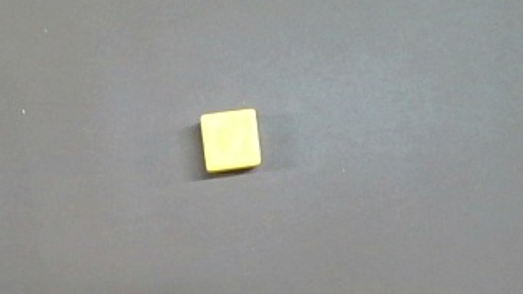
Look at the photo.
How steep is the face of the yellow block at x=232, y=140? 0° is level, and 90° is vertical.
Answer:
2 degrees
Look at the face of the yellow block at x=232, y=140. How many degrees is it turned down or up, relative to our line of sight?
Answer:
up by 7 degrees
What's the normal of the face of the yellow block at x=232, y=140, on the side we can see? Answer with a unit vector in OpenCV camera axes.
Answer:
(0.04, -0.11, -0.99)
